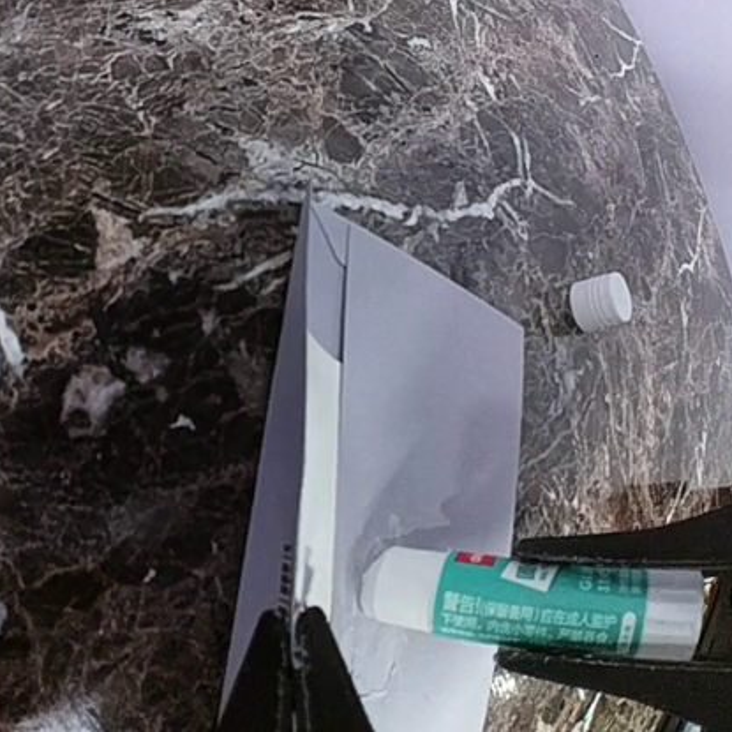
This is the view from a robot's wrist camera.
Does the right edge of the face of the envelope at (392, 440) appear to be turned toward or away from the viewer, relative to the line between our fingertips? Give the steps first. Normal (right, down, forward): [0.71, -0.15, -0.69]
Line between the fingertips: [0.99, -0.02, 0.13]
Result: Away.
